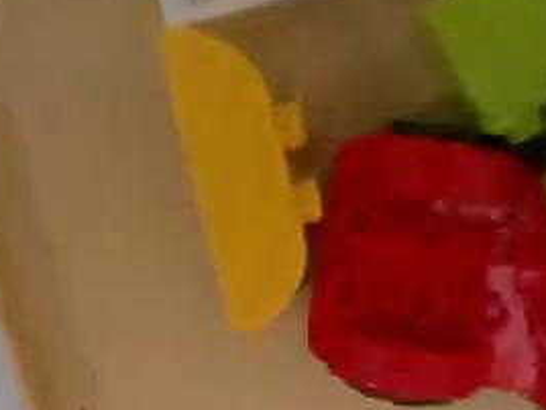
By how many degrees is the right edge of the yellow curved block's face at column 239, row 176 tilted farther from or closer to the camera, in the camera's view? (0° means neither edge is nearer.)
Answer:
Closer to the camera by 8°.
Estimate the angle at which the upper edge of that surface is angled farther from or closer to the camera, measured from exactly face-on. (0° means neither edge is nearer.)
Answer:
Closer to the camera by 3°.
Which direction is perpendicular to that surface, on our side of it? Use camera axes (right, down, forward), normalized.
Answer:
[-0.10, 0.09, -0.99]
